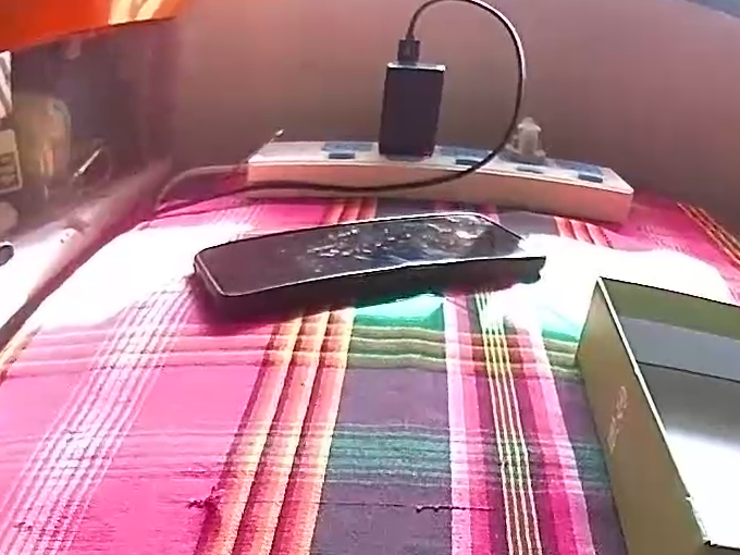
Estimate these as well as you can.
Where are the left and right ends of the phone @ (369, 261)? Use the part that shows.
(197, 294) and (543, 245)
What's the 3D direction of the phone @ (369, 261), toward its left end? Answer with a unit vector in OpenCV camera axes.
[-0.91, 0.12, -0.39]
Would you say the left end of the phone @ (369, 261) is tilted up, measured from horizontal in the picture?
No
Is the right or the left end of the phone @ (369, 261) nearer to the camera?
Left
